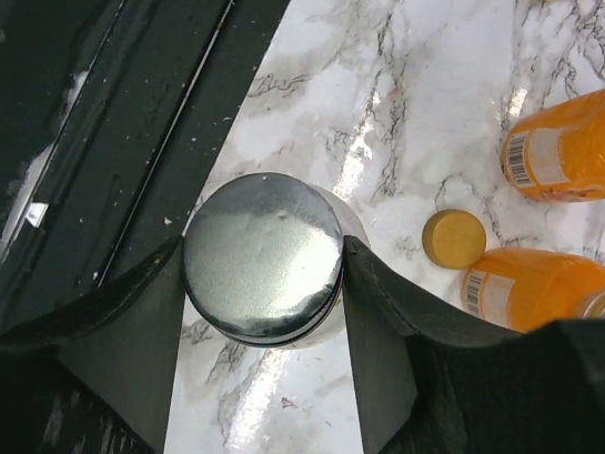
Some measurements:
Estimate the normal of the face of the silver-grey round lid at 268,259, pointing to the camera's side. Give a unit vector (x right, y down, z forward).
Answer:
x=-0.03, y=-0.23, z=-0.97
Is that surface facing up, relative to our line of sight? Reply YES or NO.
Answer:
YES
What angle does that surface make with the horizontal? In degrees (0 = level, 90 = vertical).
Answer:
18°
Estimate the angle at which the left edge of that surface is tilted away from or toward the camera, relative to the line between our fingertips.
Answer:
Away from the camera by 4°
